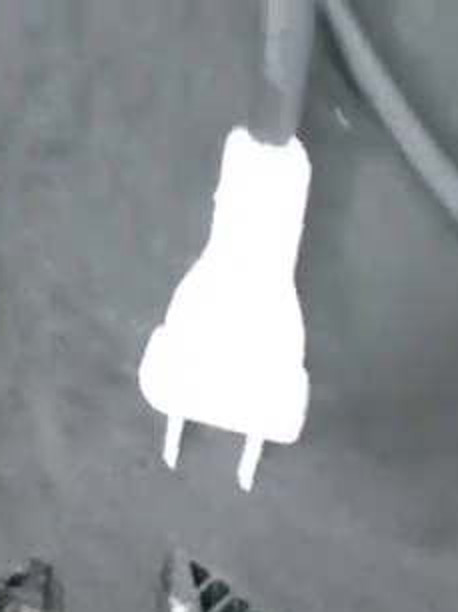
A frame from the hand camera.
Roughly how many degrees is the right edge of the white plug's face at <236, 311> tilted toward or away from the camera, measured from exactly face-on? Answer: 0°
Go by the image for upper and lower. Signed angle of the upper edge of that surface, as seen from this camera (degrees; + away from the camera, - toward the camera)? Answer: -19
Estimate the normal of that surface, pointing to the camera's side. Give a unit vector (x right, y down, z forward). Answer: [-0.01, 0.31, -0.95]
